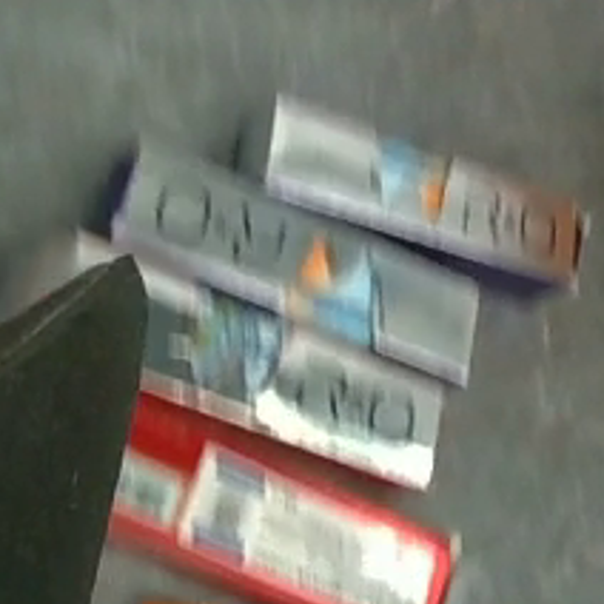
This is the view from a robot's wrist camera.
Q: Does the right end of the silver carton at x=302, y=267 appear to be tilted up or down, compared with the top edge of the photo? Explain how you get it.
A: Ends: right x=481, y=348; left x=122, y=184
Result: Down
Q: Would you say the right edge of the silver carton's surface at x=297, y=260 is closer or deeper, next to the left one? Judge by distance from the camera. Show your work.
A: Normal (right, down, forward): [0.46, -0.23, -0.86]
Result: Deeper
